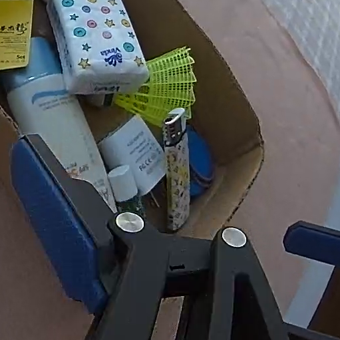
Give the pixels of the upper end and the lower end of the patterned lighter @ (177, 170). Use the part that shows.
(172, 109) and (177, 231)
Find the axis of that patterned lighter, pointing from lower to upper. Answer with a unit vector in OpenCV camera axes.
[-0.10, -0.89, -0.46]
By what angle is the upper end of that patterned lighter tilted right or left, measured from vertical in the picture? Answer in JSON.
{"direction": "left", "degrees": 2}
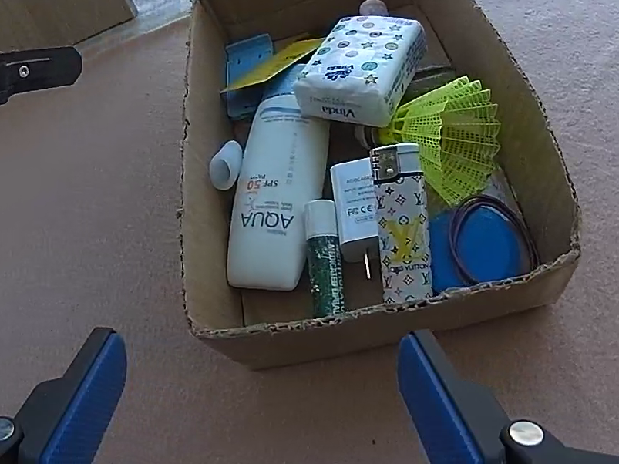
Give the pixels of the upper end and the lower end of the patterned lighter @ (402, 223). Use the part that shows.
(393, 144) and (407, 302)
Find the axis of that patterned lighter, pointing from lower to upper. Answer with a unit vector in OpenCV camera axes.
[-0.09, -1.00, -0.02]
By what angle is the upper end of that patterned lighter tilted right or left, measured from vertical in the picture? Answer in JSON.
{"direction": "left", "degrees": 5}
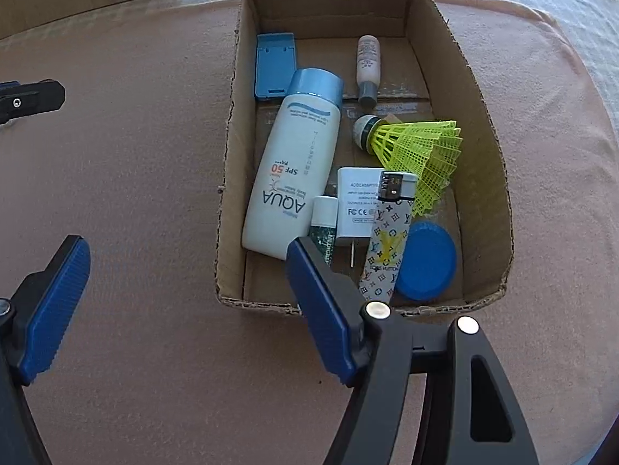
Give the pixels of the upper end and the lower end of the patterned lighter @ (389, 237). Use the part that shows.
(401, 171) and (373, 301)
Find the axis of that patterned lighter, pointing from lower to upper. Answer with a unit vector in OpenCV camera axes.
[0.17, -0.96, -0.21]
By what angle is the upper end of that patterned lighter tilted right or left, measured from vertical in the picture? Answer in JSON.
{"direction": "right", "degrees": 12}
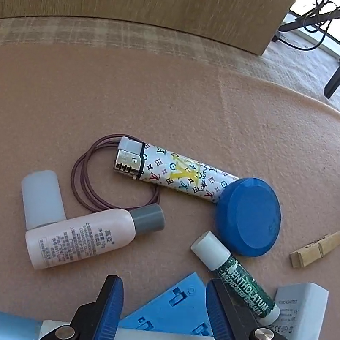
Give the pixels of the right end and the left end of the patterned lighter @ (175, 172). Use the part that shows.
(233, 192) and (116, 153)
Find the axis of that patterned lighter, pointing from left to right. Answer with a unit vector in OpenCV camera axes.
[0.92, 0.31, 0.22]
